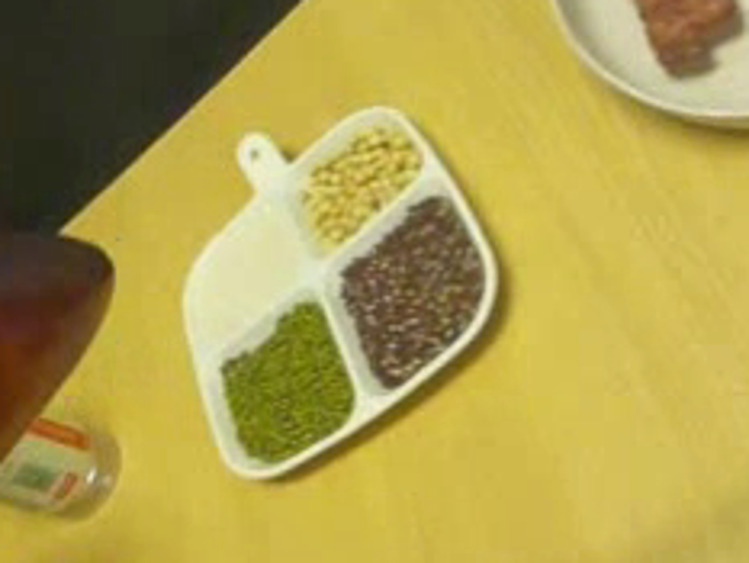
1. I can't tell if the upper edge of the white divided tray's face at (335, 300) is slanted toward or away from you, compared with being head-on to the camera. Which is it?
away
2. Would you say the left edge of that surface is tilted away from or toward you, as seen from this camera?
away
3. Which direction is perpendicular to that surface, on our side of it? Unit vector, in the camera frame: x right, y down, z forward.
(-0.61, -0.33, -0.72)
